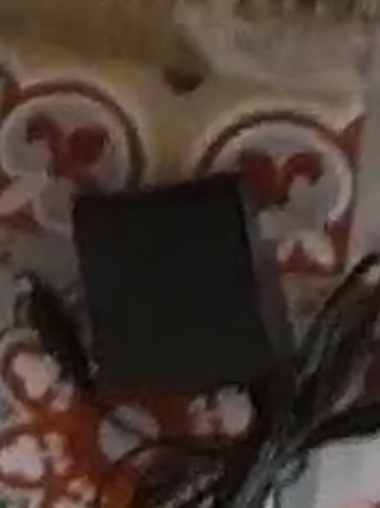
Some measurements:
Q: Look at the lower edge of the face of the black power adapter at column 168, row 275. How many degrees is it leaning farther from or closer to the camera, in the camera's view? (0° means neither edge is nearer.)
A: 6° closer.
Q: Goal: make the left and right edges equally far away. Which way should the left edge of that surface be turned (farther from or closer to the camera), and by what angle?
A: Turn it 17° closer to the camera.
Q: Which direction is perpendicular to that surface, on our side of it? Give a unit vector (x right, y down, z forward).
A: [-0.28, -0.11, -0.95]
